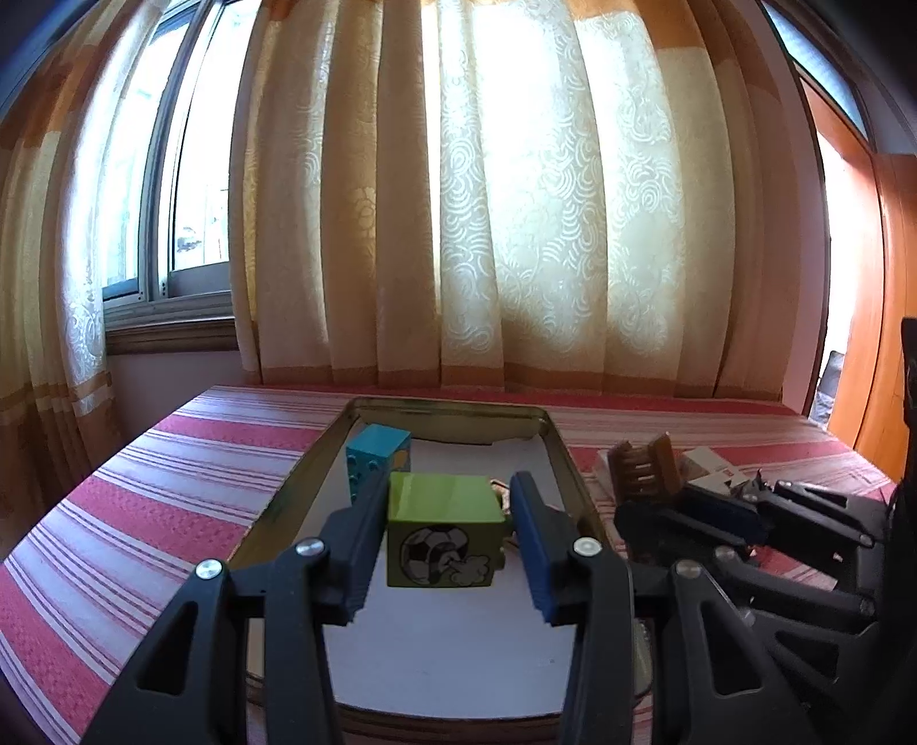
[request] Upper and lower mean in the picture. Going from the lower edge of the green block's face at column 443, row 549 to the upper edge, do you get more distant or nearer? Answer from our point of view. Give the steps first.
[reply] Normal (right, down, forward): [0.08, 0.13, -0.99]
Result: nearer
